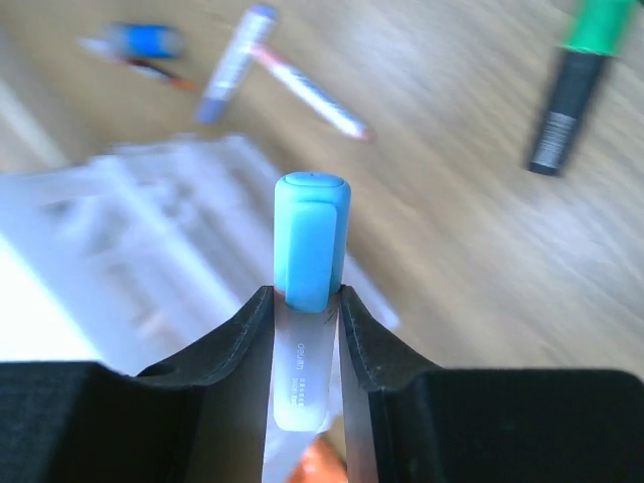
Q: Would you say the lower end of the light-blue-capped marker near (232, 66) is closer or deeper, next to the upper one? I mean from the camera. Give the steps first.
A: Ends: lower (200, 124); upper (266, 3)
Axis, upper to lower (right, down, forward): (-0.58, 0.58, 0.57)
Result: deeper
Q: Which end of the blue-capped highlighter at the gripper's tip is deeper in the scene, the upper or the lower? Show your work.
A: Ends: upper (312, 172); lower (299, 431)
Axis, lower to upper (right, down, forward): (0.06, -0.91, -0.41)
Result: lower
